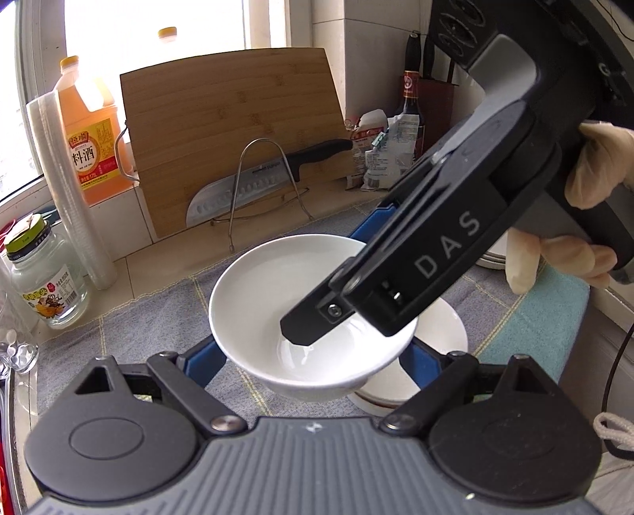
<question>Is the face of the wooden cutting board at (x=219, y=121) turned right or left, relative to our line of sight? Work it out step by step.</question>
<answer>Normal (right, down, forward): x=0.53, y=0.14, z=-0.84
Result: right</answer>
